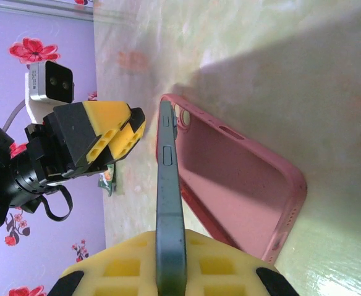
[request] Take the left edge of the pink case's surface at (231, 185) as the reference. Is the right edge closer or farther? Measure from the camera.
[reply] closer
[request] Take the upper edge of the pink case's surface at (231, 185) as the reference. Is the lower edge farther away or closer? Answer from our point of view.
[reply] farther away
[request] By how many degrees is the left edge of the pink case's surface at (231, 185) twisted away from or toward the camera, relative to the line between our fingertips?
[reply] 65 deg away from the camera
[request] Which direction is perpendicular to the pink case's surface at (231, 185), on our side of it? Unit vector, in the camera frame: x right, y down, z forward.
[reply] [-0.88, 0.07, -0.47]
